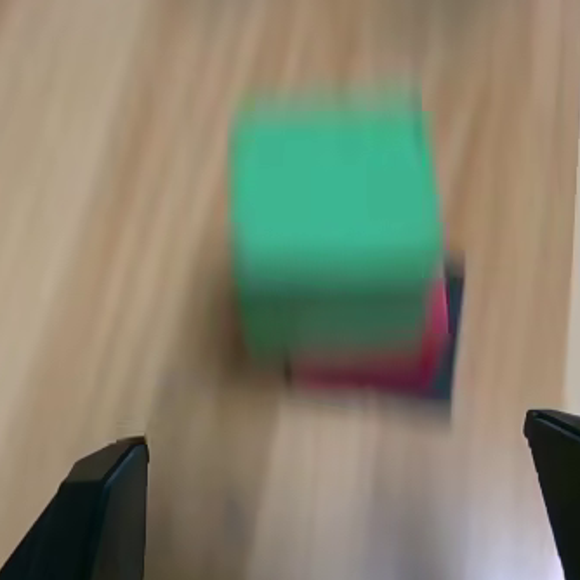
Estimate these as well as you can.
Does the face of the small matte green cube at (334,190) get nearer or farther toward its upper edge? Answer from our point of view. farther
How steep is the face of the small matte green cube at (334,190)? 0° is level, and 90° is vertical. 2 degrees
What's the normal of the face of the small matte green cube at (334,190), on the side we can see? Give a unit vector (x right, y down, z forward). x=-0.03, y=-0.48, z=-0.88
